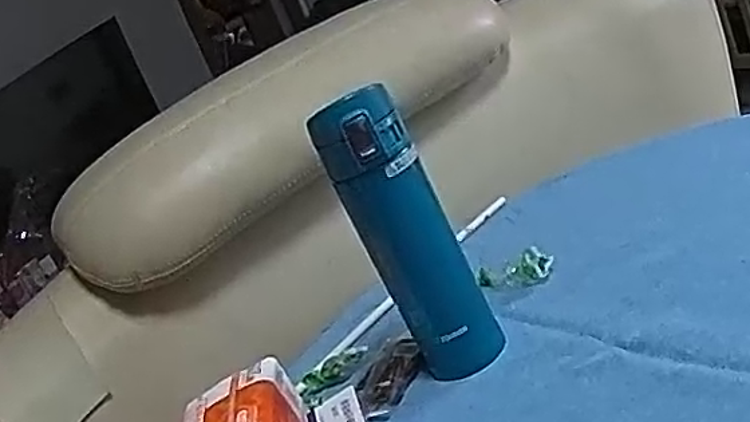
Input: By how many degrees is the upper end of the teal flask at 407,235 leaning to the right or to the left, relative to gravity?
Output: 1° left
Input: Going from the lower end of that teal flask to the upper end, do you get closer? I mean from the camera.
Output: yes
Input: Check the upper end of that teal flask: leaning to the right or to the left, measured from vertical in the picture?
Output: left
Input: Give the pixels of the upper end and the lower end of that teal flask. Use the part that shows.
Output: 341,97 and 478,372
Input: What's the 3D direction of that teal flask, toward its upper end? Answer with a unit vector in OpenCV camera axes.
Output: [-0.44, -0.85, -0.29]
